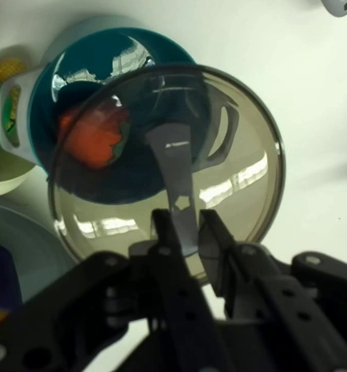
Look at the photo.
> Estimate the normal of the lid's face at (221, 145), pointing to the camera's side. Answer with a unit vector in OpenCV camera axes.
x=0.26, y=0.32, z=-0.91
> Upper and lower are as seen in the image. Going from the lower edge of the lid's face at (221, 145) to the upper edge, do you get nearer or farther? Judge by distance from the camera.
nearer
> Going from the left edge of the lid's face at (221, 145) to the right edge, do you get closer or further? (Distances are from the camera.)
further
